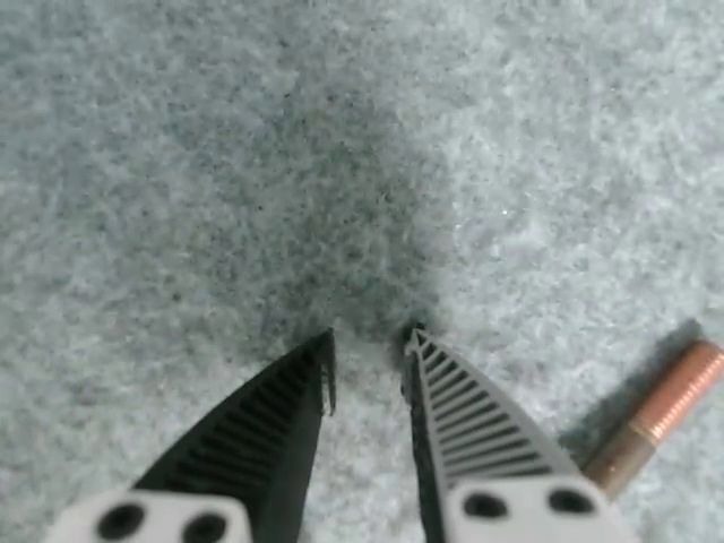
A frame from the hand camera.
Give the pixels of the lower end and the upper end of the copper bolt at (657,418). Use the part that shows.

(598,487) and (717,346)

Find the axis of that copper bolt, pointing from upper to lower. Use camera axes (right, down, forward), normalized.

(-0.67, 0.74, -0.03)

